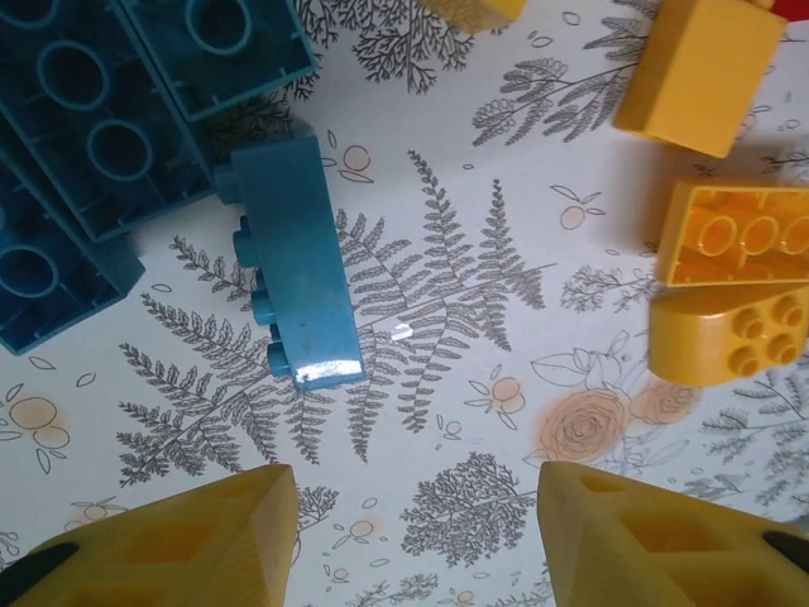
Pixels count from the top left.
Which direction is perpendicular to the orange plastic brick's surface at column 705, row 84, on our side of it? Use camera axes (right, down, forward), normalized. x=0.18, y=0.39, z=-0.90
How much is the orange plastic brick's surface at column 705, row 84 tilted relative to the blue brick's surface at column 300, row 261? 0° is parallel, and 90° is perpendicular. 1 degree.
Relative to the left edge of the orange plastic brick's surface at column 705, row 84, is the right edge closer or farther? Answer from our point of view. Farther.
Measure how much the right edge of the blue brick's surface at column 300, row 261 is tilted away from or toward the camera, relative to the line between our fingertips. 11 degrees away from the camera.
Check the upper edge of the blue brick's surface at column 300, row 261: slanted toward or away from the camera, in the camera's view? Toward the camera.
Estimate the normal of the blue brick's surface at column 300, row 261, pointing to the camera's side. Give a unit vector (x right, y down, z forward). x=0.18, y=0.40, z=-0.90
